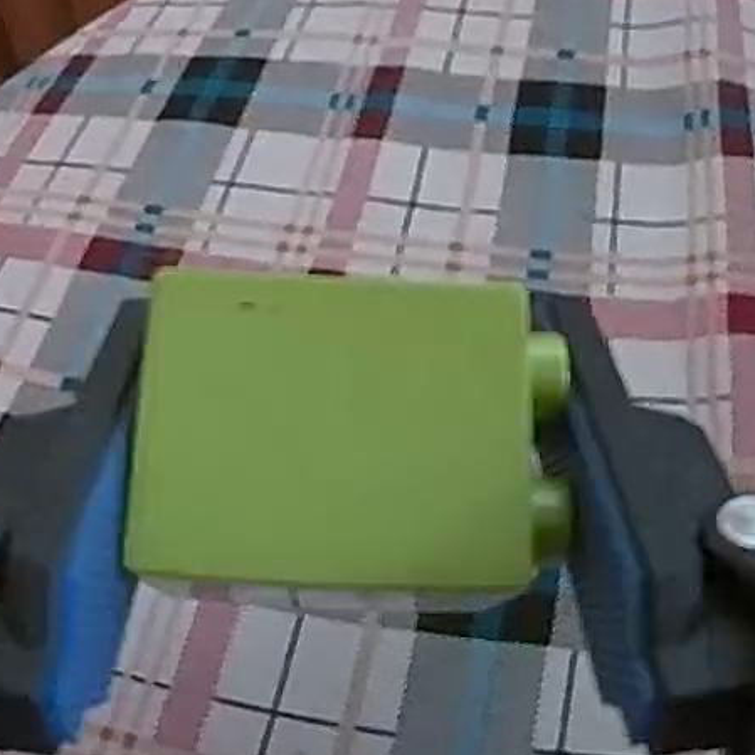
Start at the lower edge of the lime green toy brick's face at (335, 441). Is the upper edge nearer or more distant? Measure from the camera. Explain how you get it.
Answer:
Normal (right, down, forward): [0.01, -0.34, -0.94]
Result: more distant
